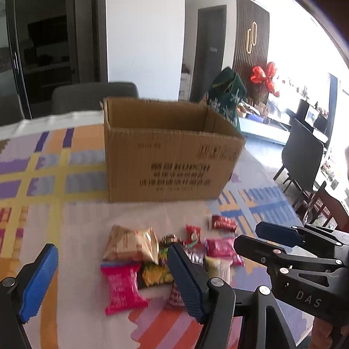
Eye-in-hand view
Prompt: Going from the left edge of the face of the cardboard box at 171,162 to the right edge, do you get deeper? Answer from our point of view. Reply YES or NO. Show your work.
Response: Normal (right, down, forward): (0.26, 0.67, -0.70)
Result: YES

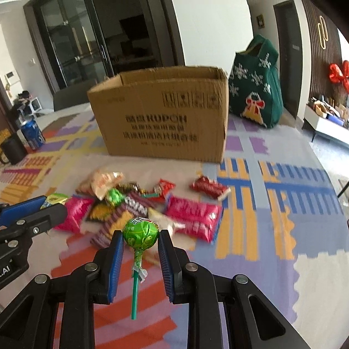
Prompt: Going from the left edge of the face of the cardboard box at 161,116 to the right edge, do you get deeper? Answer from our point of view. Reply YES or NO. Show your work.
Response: Normal (right, down, forward): (-0.21, 0.70, -0.68)
Result: NO

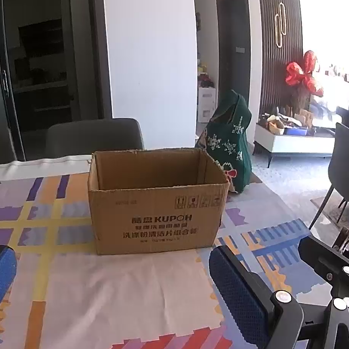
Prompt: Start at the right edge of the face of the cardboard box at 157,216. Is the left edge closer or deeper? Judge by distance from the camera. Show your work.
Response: Normal (right, down, forward): (0.21, 0.50, -0.84)
Result: closer

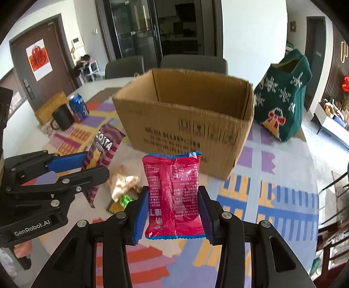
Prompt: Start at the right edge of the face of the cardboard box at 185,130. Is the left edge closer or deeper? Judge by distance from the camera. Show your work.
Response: Normal (right, down, forward): (-0.44, 0.71, -0.55)
Result: deeper

